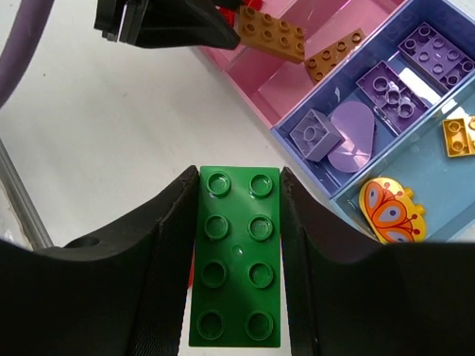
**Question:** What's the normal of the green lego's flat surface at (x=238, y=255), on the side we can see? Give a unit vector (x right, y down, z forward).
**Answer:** [-0.04, -0.24, -0.97]

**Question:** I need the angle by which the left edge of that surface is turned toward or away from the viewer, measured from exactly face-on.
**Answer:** Away from the viewer by 2 degrees

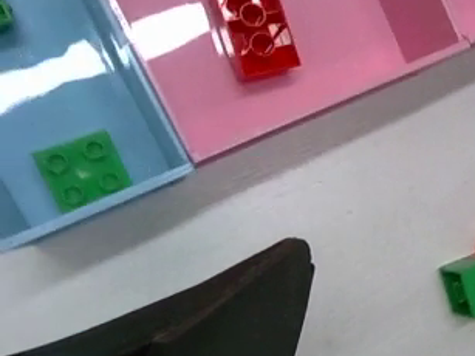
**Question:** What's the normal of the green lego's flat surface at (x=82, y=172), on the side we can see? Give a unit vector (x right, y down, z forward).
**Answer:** [0.20, -0.05, -0.98]

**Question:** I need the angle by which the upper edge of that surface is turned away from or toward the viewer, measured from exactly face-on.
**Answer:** Away from the viewer by 3 degrees

